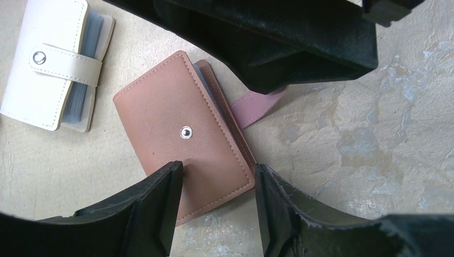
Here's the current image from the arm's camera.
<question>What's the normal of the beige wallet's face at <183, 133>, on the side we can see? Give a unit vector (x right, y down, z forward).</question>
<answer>[-0.25, -0.03, -0.97]</answer>
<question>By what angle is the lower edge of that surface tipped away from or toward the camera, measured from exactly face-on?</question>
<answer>1 deg toward</answer>
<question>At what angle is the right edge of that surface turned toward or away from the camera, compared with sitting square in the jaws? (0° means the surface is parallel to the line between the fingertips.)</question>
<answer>14 deg toward</answer>
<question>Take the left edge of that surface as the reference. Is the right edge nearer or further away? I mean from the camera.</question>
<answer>nearer</answer>
